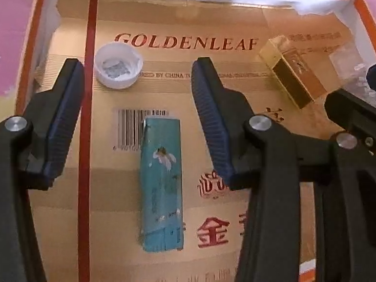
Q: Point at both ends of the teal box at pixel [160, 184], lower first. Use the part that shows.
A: [164, 252] and [156, 116]
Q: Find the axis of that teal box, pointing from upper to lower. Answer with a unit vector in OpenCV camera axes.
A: x=0.10, y=0.99, z=-0.12
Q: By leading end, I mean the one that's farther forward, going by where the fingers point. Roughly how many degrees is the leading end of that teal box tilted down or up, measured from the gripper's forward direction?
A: Up by 38 degrees.
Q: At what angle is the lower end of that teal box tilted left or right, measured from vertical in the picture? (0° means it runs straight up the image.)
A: Right by 3 degrees.
